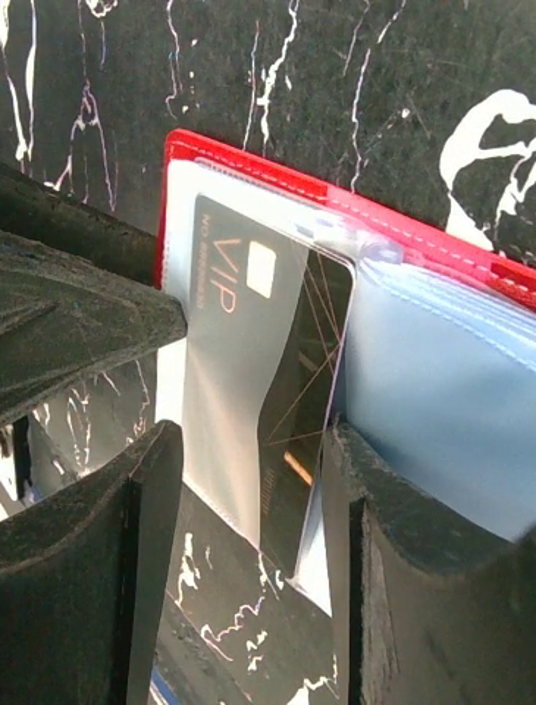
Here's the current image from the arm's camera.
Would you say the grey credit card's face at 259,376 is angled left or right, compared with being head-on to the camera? Left
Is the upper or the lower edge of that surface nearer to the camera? Upper
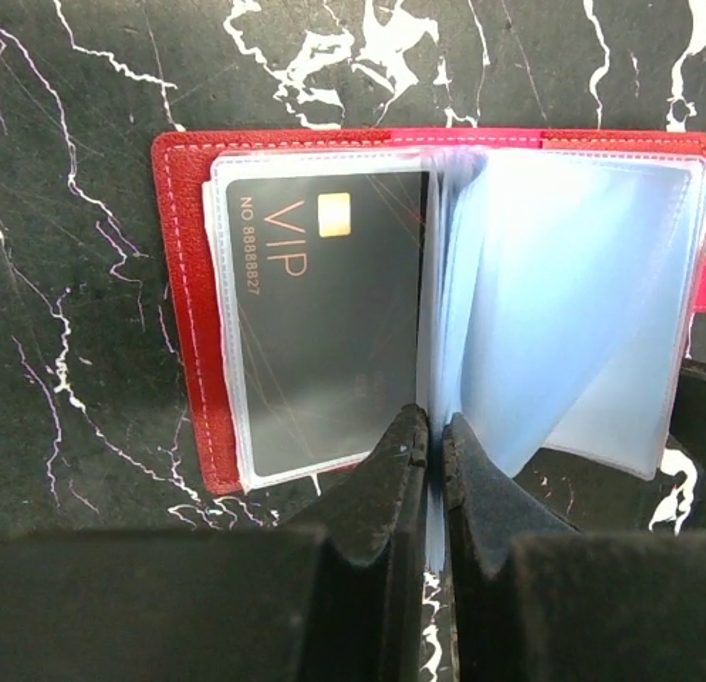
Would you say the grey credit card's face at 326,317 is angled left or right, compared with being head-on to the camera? Right
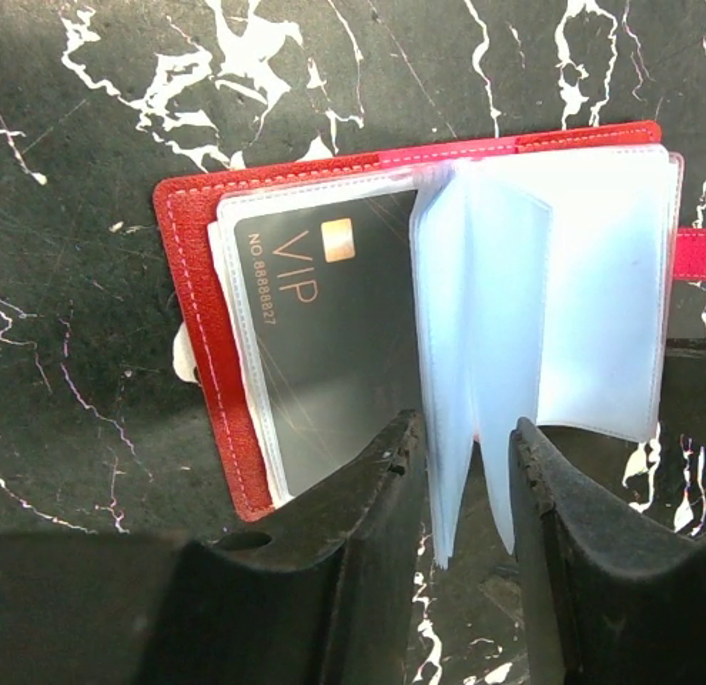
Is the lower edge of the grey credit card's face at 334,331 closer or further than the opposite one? Further
